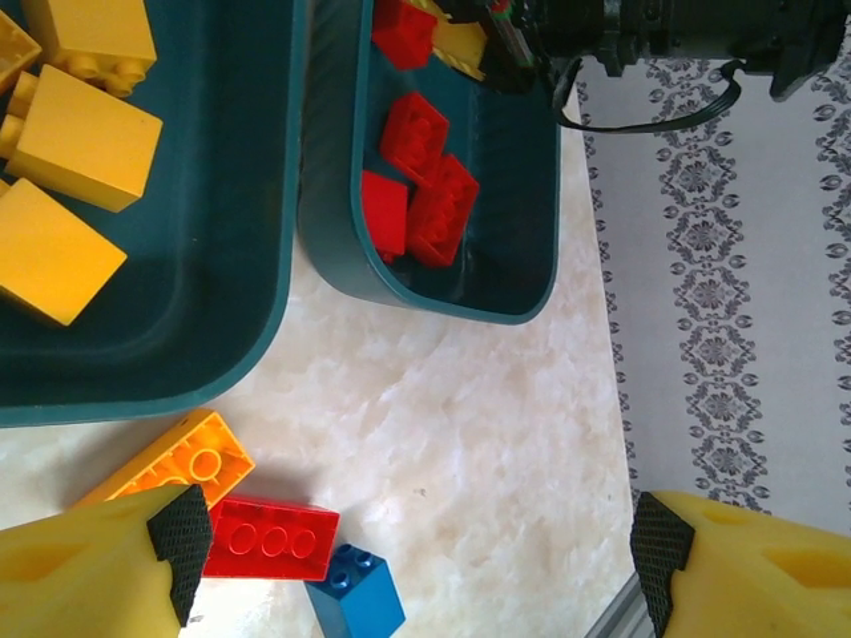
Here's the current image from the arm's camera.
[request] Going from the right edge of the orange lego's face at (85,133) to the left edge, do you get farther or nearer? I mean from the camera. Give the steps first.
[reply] Normal (right, down, forward): x=0.71, y=-0.04, z=-0.70
Result: nearer
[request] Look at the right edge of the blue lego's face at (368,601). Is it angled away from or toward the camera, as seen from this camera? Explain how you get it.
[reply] Normal (right, down, forward): x=0.70, y=-0.07, z=-0.71
Result: away
